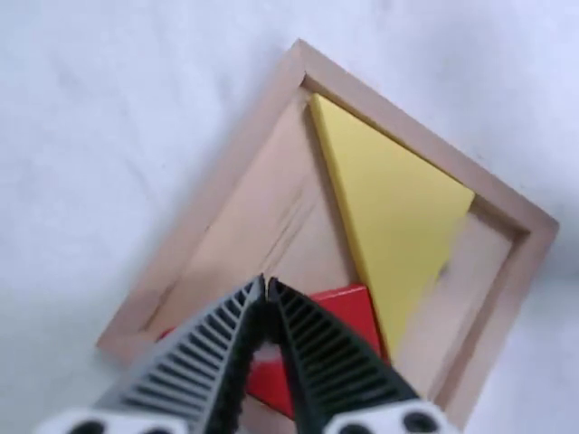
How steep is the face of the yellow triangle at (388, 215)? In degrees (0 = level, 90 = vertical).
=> 2°
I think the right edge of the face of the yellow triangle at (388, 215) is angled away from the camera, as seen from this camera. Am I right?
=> Yes
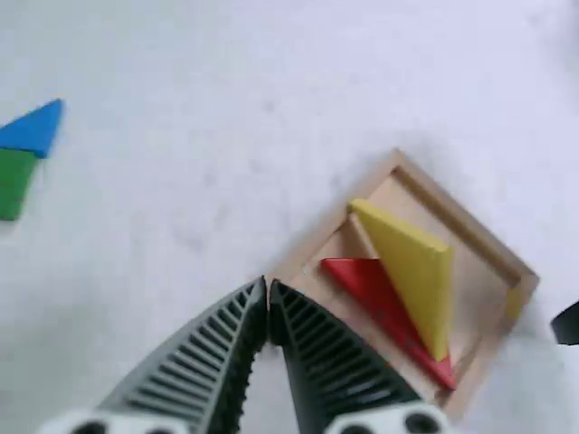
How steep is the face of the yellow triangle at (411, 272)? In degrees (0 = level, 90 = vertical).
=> 83°
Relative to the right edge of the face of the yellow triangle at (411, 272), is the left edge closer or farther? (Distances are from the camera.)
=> Farther
